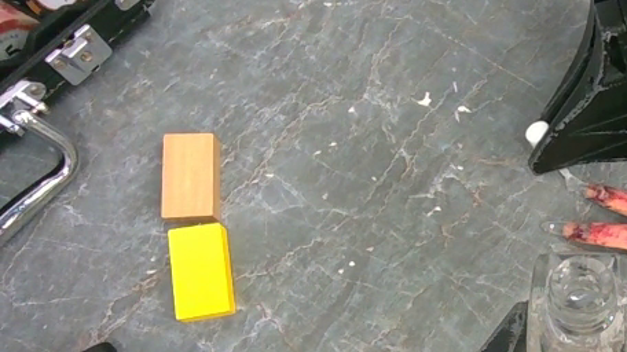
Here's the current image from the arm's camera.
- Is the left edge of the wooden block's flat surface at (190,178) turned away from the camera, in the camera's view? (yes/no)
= yes
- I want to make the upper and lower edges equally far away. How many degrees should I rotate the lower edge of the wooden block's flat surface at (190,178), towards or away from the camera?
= turn it away from the camera by 21°
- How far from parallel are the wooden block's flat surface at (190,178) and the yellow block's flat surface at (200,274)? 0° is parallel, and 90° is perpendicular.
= 3°
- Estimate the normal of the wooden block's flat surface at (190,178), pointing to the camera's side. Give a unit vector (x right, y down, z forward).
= [-0.12, -0.36, -0.93]
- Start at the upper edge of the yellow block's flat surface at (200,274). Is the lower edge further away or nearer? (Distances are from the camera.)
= nearer
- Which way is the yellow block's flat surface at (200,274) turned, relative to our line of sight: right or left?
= left
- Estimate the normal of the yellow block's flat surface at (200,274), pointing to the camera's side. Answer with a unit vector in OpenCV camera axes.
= [-0.08, -0.35, -0.93]
